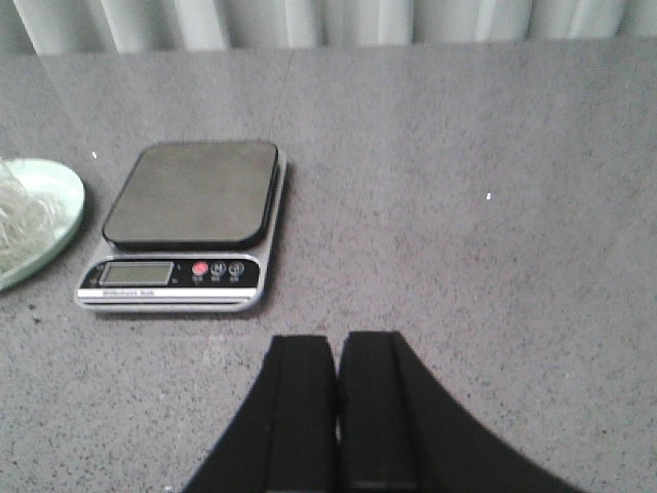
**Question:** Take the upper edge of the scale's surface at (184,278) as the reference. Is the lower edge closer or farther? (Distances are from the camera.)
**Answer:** closer

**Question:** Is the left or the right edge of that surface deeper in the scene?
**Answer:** the left edge

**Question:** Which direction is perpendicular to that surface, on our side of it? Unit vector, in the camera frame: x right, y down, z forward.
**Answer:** x=-0.07, y=-0.61, z=-0.79

